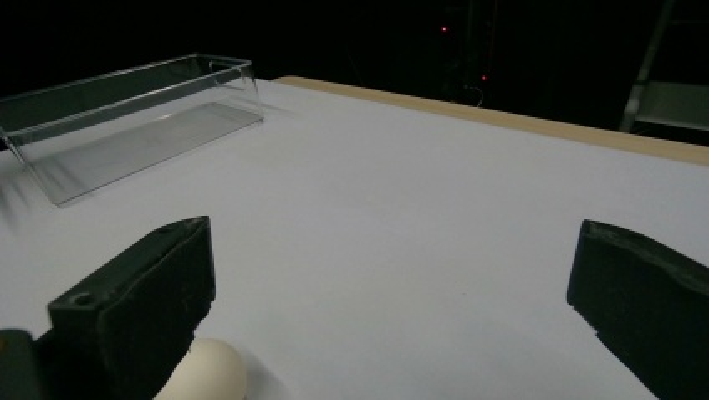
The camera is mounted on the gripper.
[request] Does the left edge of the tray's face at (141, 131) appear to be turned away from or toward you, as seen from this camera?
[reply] toward me
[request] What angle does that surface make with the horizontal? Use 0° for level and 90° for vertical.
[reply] 75 degrees
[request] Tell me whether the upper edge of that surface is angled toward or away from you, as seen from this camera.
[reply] toward me
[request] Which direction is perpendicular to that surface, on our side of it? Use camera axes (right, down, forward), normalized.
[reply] [0.76, 0.50, -0.42]
